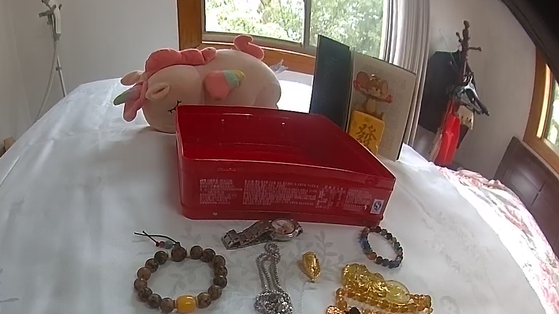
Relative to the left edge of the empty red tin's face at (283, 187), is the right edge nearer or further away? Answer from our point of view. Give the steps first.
Normal (right, down, forward): [0.28, 0.38, -0.88]
Result: Further away.

